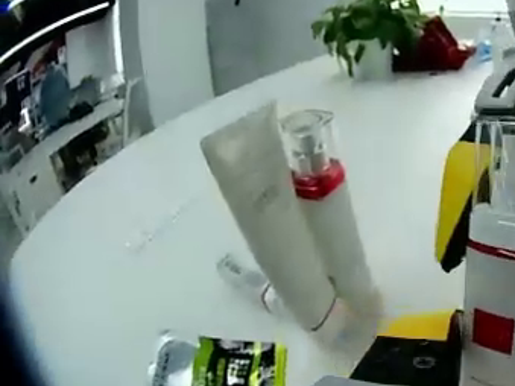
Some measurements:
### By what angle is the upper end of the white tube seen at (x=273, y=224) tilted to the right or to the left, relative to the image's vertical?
to the left by 24 degrees

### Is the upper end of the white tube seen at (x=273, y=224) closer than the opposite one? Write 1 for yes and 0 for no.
1

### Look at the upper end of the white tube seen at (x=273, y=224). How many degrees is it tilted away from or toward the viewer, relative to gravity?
away from the viewer by 2 degrees

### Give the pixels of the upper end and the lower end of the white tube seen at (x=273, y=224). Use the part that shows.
(x=236, y=116) and (x=328, y=324)

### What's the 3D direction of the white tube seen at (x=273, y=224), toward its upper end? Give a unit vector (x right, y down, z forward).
[-0.35, -0.84, -0.42]

